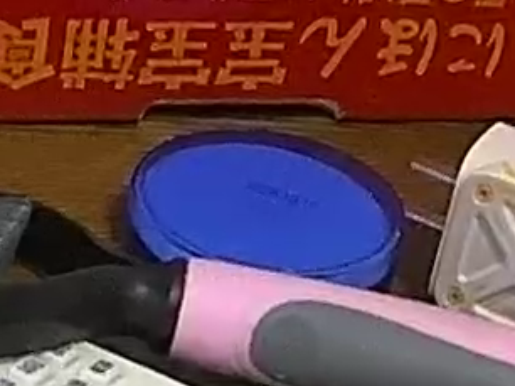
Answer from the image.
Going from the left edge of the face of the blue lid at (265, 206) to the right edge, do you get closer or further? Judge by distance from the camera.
Further

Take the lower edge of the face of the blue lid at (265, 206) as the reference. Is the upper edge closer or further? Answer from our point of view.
Further

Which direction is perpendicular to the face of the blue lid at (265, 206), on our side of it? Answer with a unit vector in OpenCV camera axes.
[0.15, -0.87, -0.48]

